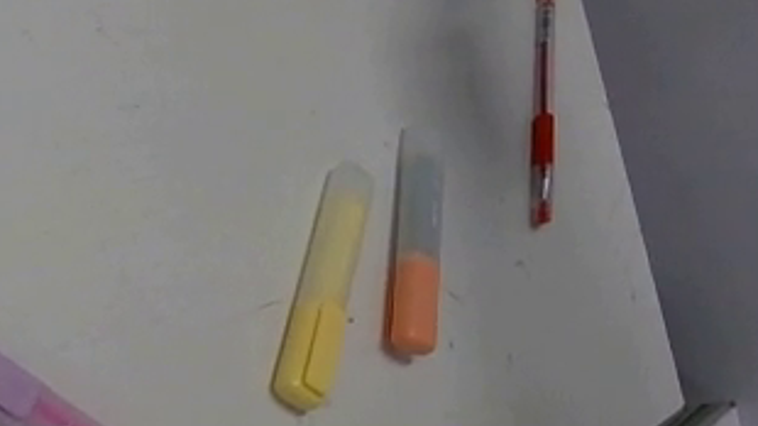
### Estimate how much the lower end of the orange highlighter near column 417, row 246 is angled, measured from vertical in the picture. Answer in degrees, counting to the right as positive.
-5

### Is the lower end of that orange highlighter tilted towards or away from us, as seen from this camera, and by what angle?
31° towards

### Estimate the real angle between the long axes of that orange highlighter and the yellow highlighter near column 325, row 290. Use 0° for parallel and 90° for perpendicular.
7°

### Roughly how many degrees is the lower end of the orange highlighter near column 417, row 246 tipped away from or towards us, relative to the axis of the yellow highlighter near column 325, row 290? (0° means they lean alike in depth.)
5° away

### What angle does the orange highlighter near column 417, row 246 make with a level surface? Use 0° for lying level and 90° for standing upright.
3°

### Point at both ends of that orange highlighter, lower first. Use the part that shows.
column 407, row 356 and column 426, row 130

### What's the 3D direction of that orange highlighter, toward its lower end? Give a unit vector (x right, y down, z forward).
[-0.05, 0.84, -0.54]

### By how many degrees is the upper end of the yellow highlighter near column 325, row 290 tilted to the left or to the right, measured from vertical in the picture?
13° right

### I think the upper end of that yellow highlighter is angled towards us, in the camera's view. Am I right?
nope

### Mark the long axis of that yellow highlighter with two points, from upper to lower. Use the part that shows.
column 354, row 163 and column 297, row 410

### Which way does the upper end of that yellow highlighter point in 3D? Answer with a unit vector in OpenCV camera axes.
[0.14, -0.78, 0.61]

